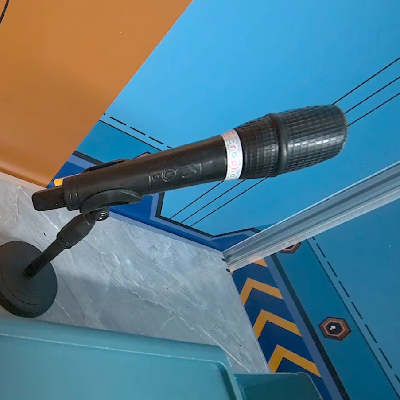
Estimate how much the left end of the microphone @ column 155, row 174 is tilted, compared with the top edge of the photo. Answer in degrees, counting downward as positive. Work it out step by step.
Ends: left column 32, row 203; right column 347, row 127
Result: 14
